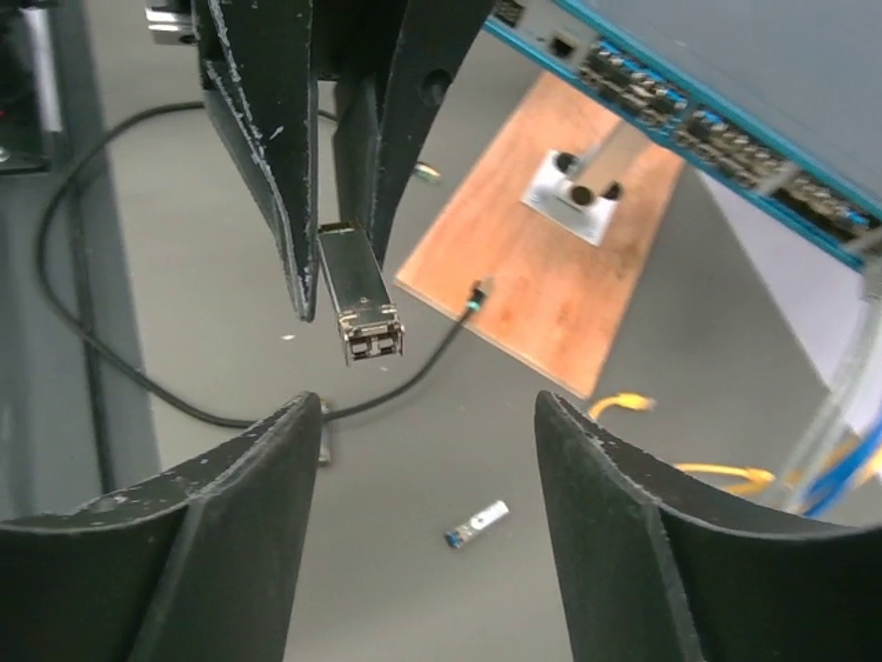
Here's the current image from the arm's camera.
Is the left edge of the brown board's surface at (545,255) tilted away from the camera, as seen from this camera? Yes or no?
No
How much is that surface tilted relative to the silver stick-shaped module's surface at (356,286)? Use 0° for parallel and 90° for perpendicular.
28°
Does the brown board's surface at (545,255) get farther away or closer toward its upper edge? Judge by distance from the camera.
Farther away
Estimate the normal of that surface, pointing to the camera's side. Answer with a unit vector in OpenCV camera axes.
(0.26, -0.41, -0.87)
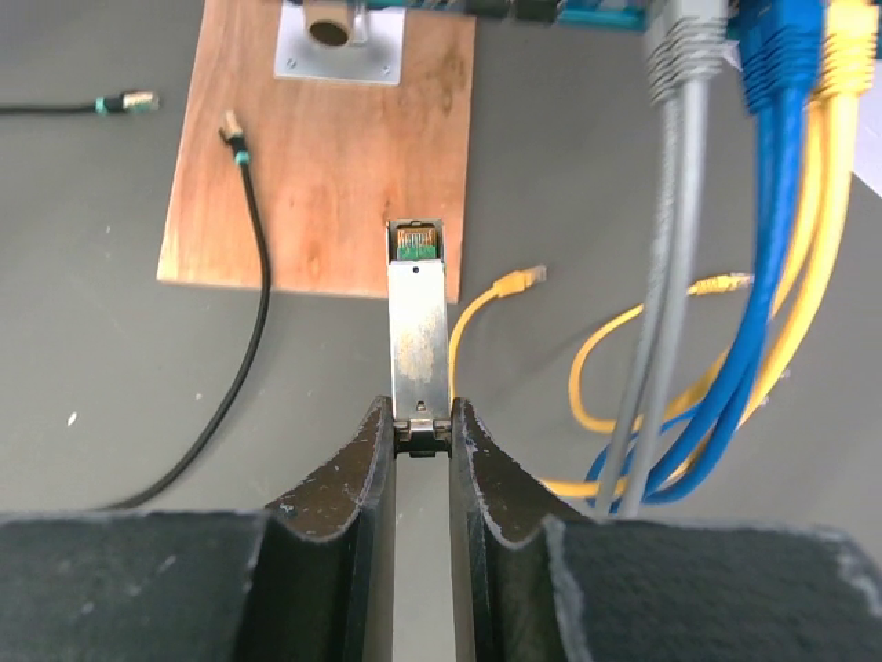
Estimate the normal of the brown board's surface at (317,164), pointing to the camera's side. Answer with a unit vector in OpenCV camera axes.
(0.05, -0.19, -0.98)
